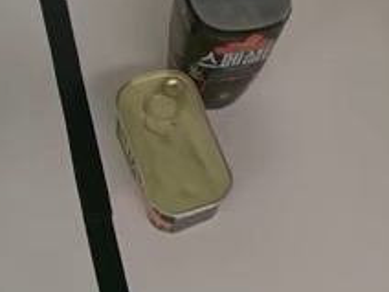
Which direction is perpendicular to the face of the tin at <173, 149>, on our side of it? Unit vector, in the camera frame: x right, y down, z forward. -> [0.08, -0.37, -0.93]
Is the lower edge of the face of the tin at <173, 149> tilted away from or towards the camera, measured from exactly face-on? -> towards
